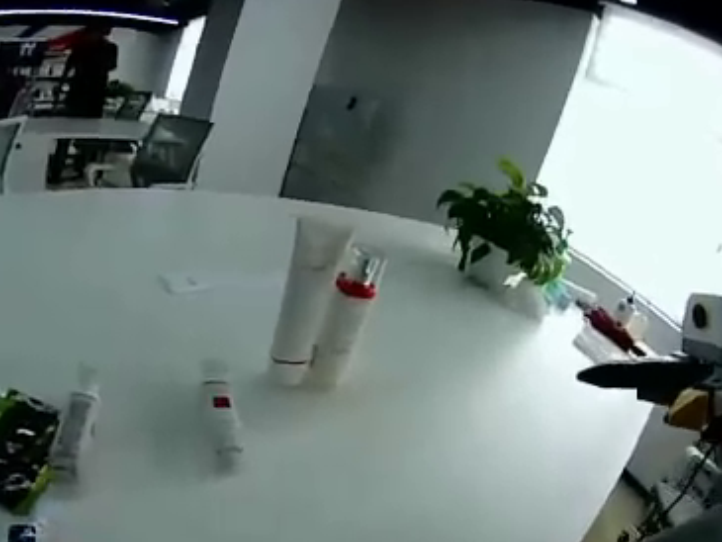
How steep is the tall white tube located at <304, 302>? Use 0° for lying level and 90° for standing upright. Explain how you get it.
Ends: lower <282, 384>; upper <326, 220>
Axis, upper to lower (right, down, forward): (-0.30, 0.91, 0.29)
Up: (0.33, -0.89, -0.31)
Result: 88°.
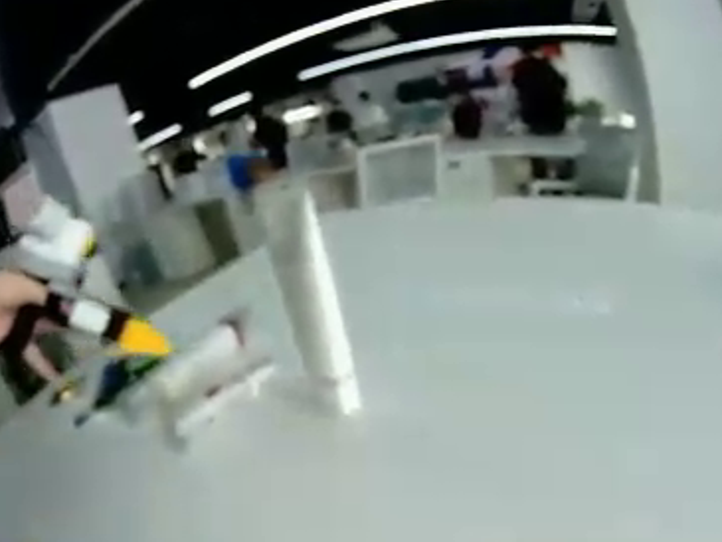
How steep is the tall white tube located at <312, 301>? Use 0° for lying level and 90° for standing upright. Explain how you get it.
Ends: upper <277, 188>; lower <343, 415>
Axis, lower to upper (right, down, forward): (-0.22, -0.93, -0.28)
Up: (-0.21, -0.93, -0.32)
Result: 87°.
